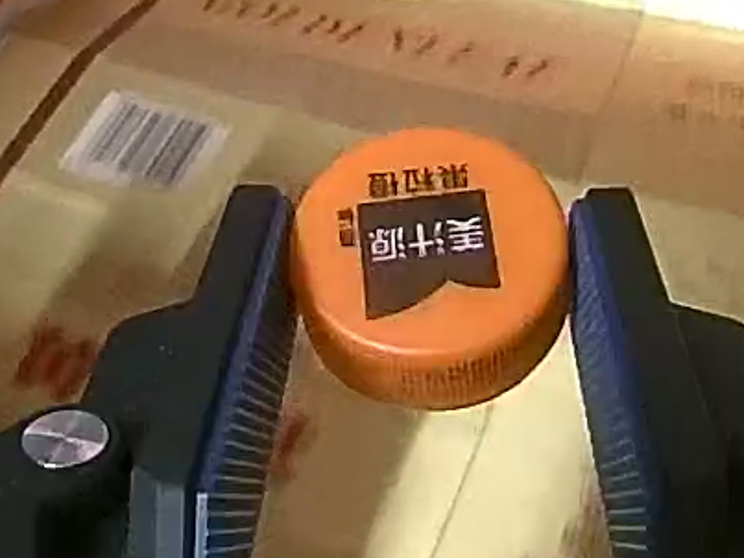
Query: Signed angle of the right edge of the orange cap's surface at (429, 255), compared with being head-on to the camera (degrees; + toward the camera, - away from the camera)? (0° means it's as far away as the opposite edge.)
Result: 2
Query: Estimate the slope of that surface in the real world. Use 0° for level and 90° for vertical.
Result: 14°
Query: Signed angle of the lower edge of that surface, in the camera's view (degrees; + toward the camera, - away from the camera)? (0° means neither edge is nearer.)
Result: 25
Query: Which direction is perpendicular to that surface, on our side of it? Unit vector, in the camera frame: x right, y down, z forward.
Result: (-0.08, -0.40, -0.91)
